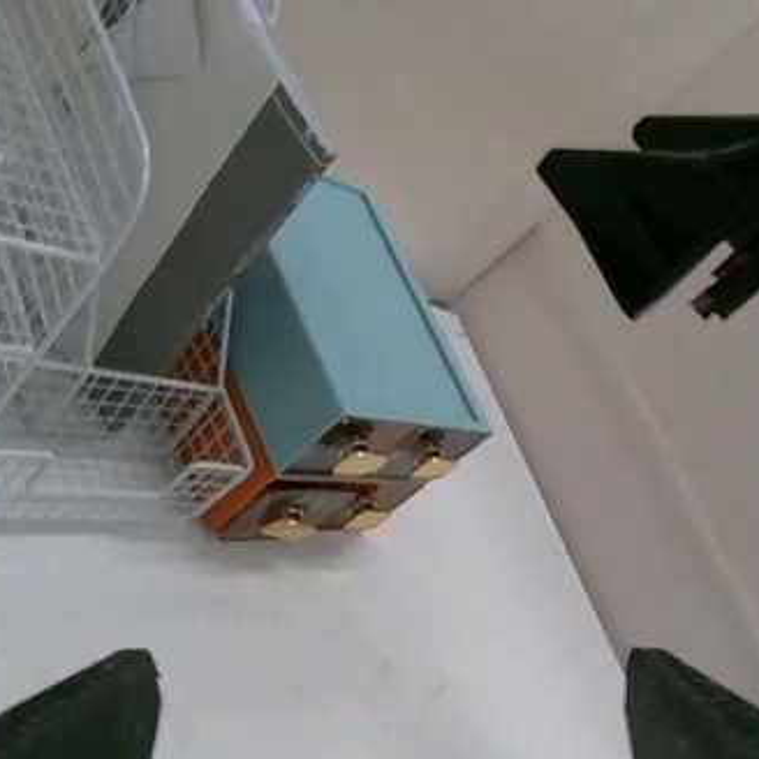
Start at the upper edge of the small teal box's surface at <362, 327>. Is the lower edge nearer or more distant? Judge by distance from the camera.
Nearer
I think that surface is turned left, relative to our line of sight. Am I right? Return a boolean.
False
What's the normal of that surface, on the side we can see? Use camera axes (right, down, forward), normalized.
[0.66, -0.58, -0.47]
